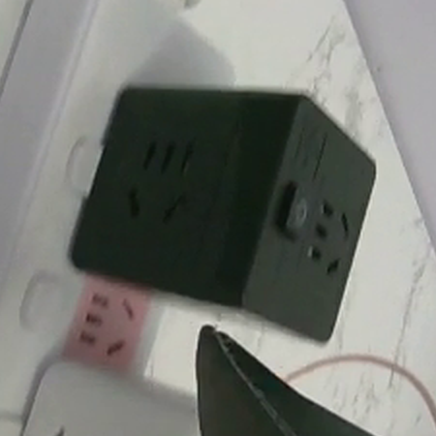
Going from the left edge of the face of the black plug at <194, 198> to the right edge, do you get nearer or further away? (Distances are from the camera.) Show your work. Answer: Normal (right, down, forward): (-0.43, -0.28, -0.86)
Result: Nearer
